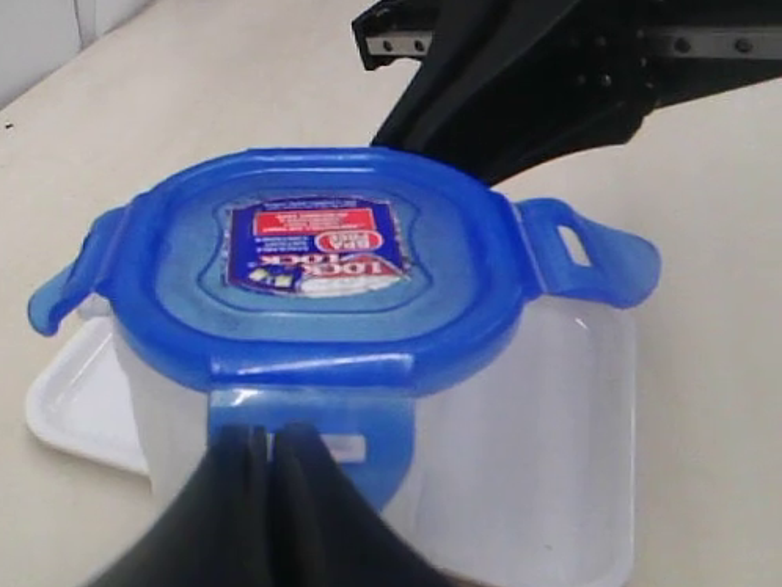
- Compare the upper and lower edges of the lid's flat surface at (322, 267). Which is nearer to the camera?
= lower
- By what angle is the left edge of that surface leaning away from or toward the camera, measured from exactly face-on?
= 0 degrees
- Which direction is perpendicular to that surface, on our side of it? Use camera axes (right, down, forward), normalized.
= x=0.05, y=-0.81, z=-0.58
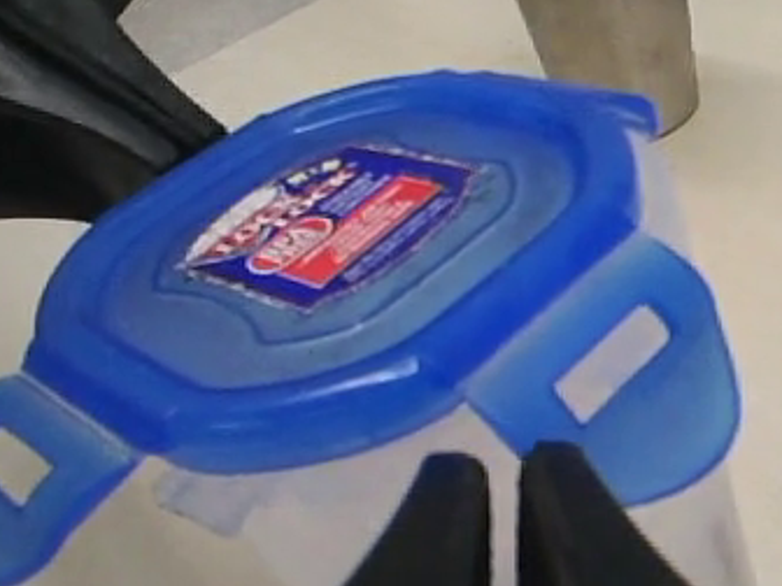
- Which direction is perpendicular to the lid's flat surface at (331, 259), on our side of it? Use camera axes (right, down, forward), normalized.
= x=-0.28, y=-0.80, z=-0.53
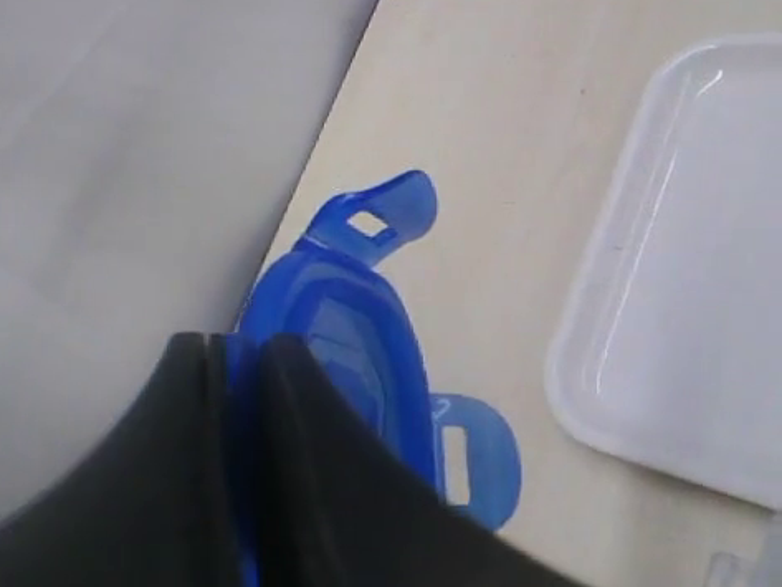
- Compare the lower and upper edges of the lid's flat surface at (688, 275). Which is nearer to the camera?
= lower
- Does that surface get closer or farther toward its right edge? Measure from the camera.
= closer
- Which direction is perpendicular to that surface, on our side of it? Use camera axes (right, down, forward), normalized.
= x=-0.51, y=-0.41, z=-0.75
